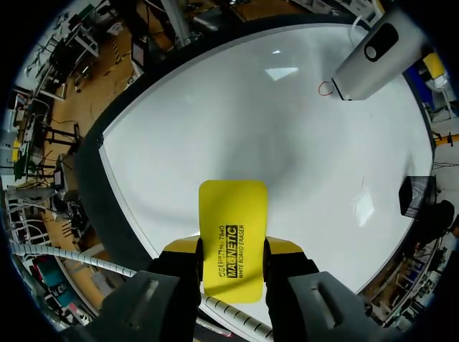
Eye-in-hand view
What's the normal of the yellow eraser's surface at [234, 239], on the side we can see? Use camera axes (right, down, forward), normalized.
(-0.03, -0.10, -0.99)
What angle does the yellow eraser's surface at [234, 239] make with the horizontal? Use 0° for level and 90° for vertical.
5 degrees
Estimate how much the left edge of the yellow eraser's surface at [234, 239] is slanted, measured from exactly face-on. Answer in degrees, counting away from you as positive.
0
